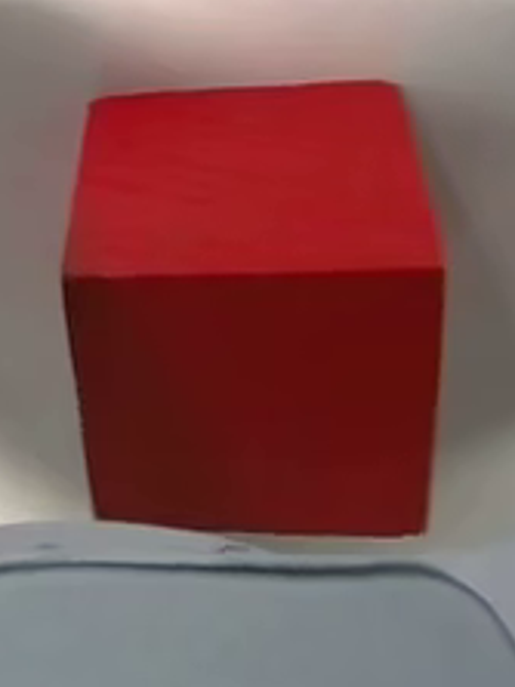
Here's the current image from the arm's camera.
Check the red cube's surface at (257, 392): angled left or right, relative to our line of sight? right
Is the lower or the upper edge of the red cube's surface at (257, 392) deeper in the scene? the lower edge
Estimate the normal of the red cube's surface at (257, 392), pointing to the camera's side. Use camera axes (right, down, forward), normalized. [0.14, 0.56, -0.82]
